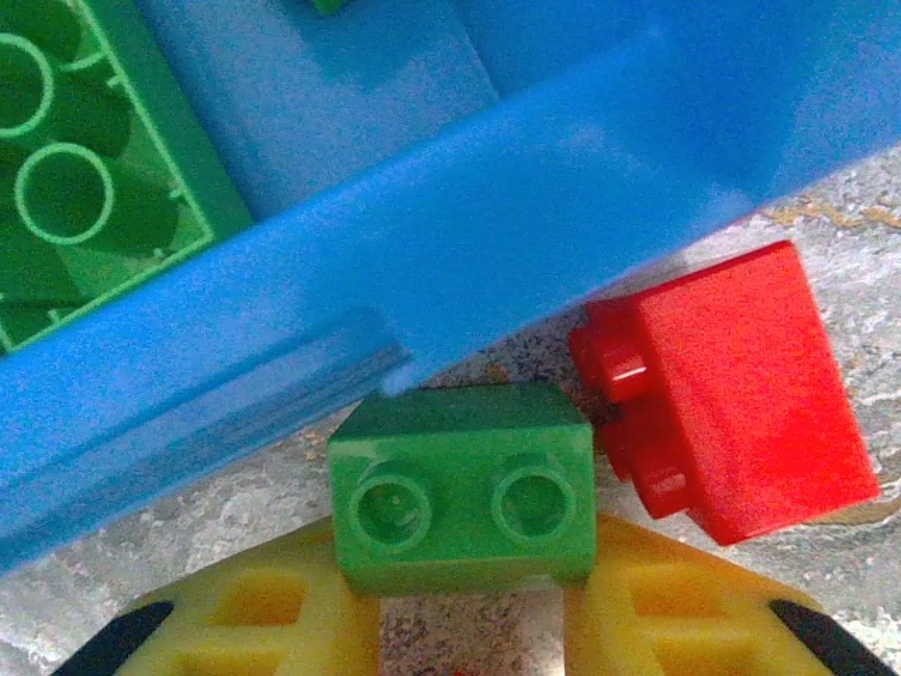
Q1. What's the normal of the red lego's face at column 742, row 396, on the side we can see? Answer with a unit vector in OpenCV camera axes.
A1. [-0.09, 0.03, -1.00]

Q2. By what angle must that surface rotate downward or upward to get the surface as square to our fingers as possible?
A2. Turn it 24° down

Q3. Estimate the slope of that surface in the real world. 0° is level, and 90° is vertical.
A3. 4°

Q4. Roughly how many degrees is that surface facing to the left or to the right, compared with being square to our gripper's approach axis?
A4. 4° left

